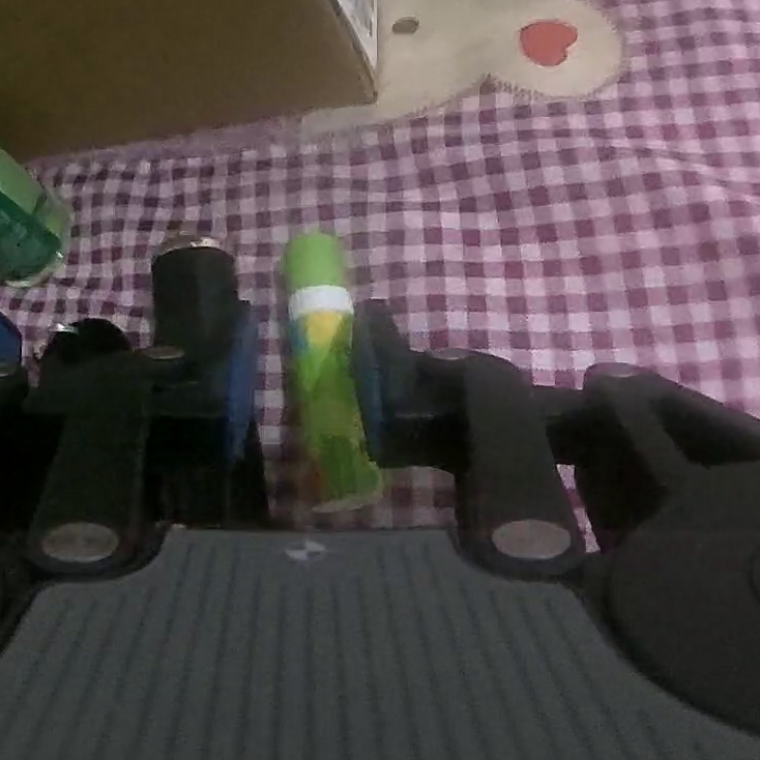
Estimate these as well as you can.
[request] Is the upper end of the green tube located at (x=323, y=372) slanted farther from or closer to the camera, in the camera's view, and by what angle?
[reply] 21 deg farther from the camera
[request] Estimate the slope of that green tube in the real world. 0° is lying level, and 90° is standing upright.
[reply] 1 deg
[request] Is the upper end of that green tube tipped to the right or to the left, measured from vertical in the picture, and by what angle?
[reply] 6 deg to the left
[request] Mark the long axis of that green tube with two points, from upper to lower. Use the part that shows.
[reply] (x=309, y=233) and (x=337, y=511)
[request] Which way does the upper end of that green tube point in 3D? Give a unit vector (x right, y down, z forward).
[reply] x=-0.13, y=-0.93, z=0.33
